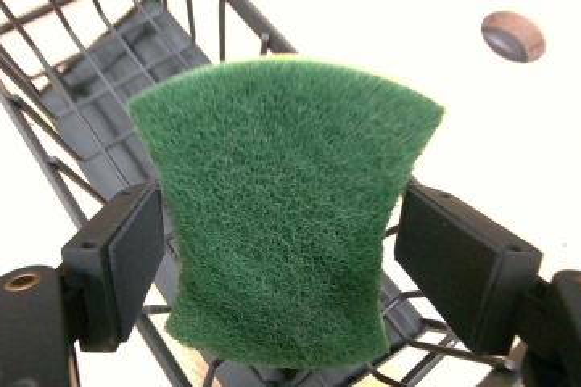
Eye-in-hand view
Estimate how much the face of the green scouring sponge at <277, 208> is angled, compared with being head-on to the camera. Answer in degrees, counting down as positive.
27
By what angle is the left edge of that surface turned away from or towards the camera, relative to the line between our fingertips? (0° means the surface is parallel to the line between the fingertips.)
5 degrees away from the camera
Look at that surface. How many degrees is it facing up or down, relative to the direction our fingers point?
7 degrees down
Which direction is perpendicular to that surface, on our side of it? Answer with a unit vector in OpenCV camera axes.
[0.02, 0.41, -0.91]
